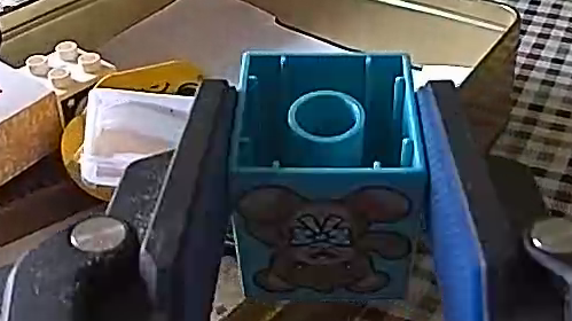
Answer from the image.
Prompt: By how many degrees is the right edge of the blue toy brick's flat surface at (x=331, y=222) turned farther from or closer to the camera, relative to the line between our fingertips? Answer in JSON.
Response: {"direction": "closer", "degrees": 4}

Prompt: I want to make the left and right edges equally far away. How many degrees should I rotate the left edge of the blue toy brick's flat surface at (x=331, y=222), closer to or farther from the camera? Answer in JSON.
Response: {"turn": "closer", "degrees": 4}

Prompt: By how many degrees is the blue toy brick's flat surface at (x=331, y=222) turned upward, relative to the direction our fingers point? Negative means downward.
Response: -10

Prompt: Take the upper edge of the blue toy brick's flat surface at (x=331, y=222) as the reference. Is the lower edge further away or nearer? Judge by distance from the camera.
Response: further away

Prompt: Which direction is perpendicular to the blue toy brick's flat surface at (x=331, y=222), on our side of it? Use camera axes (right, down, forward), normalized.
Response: (-0.10, 0.69, -0.71)

